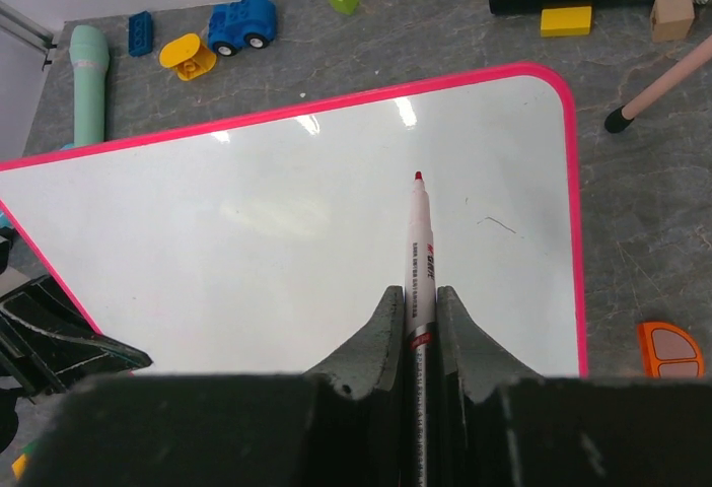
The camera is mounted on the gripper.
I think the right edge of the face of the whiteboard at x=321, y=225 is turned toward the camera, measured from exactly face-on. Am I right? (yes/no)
yes
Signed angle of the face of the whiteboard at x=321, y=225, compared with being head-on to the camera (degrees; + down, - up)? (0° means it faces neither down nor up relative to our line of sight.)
33
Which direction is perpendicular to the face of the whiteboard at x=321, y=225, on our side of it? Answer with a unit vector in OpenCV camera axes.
[-0.27, 0.54, -0.79]
